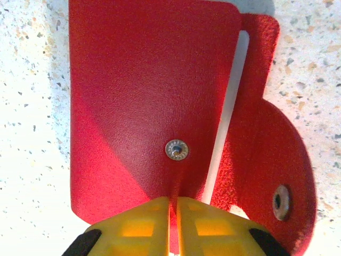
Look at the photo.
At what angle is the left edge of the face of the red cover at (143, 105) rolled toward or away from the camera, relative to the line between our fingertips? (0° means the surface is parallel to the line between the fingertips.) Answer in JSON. {"direction": "away", "degrees": 16}
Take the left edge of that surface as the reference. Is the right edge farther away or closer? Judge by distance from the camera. Closer.
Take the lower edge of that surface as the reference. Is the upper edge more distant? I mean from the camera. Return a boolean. False
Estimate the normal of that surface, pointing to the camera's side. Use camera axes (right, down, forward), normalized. [-0.28, 0.27, -0.92]
